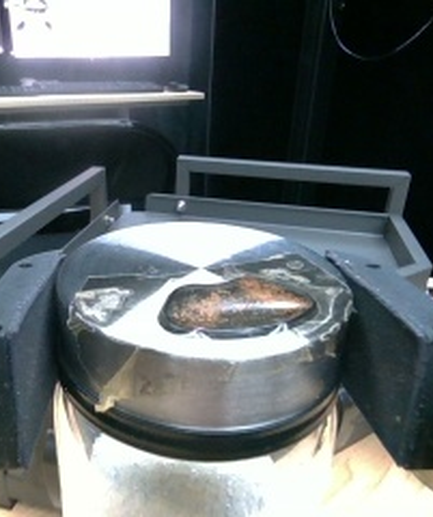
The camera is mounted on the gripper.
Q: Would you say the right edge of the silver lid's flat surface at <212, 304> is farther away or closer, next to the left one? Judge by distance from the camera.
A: Farther away
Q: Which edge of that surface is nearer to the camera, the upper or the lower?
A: The lower edge
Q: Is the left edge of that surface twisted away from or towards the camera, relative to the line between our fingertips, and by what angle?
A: 1 degree towards the camera
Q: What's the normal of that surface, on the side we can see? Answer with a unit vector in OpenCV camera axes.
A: (0.09, -0.87, -0.49)
